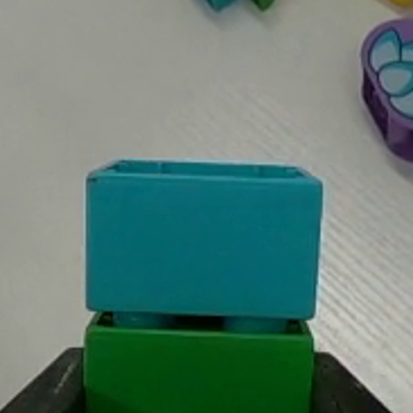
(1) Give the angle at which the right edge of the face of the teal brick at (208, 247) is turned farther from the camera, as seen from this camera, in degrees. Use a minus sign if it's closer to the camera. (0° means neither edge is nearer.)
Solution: -2
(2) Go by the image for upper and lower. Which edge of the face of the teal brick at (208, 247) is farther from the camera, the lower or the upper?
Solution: The lower edge.
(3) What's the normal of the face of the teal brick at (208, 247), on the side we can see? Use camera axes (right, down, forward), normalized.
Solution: [-0.04, 0.14, -0.99]
